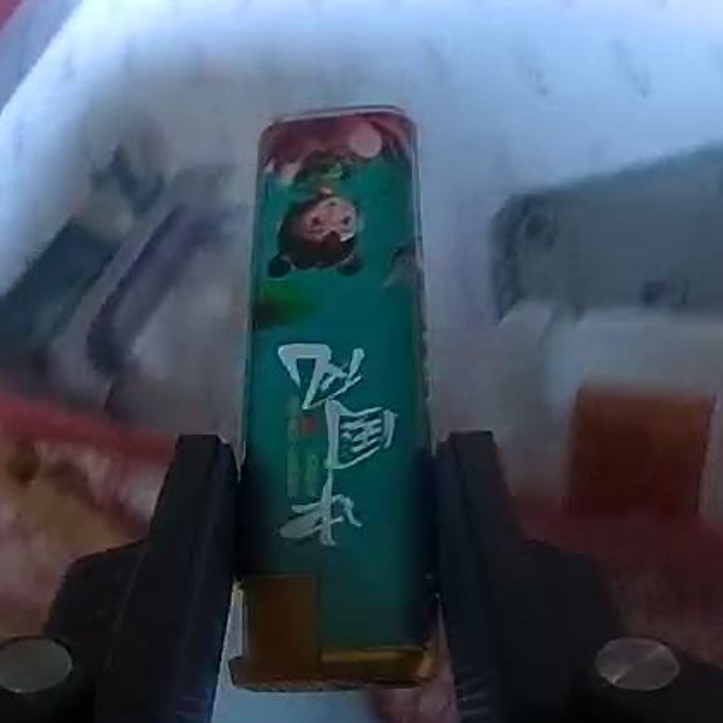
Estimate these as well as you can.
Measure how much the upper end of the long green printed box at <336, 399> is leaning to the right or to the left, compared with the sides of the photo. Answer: 0 degrees
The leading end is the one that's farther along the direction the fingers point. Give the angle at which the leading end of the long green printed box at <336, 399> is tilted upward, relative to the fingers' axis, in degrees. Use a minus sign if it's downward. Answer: 39
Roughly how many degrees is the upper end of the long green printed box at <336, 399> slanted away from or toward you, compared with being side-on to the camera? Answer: 28 degrees away
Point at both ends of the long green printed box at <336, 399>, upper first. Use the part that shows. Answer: <334, 107> and <339, 689>
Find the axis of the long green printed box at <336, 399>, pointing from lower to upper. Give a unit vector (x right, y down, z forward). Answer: x=-0.02, y=-0.89, z=0.46
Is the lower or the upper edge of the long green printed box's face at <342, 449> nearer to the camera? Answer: lower
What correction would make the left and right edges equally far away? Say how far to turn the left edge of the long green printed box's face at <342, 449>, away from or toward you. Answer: turn it 5 degrees toward me
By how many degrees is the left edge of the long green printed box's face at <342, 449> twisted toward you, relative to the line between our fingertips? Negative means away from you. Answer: -5
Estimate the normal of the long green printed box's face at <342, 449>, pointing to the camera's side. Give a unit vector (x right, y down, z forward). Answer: x=-0.06, y=-0.45, z=-0.89
